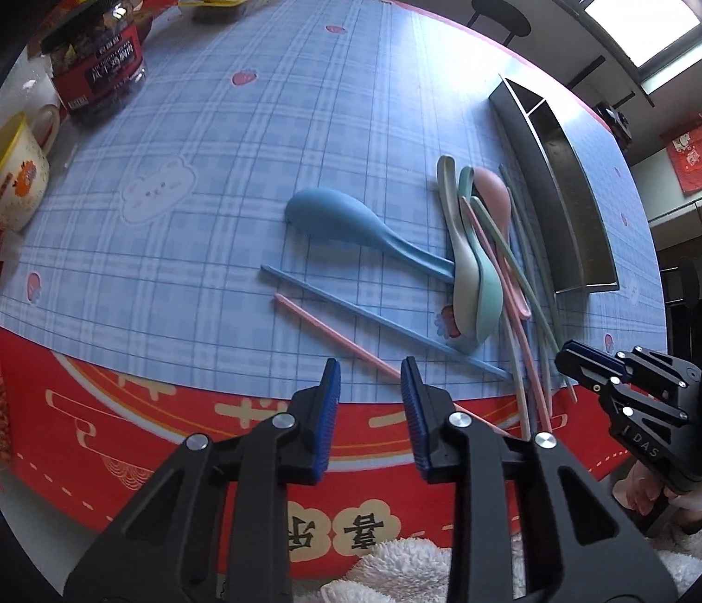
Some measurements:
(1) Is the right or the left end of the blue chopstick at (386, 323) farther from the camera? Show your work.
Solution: Ends: right (511, 378); left (262, 265)
Axis, left to right (right, down, forward): [0.90, 0.42, 0.12]
Result: the right end
